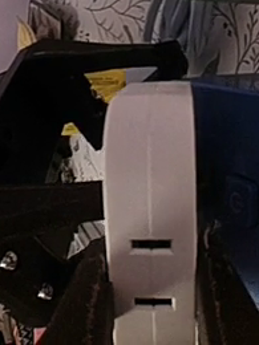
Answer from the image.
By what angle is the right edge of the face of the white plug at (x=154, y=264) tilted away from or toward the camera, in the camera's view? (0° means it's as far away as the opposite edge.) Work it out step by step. Normal (right, down, forward): (-0.08, 0.23, -0.97)
Result: toward the camera by 2°
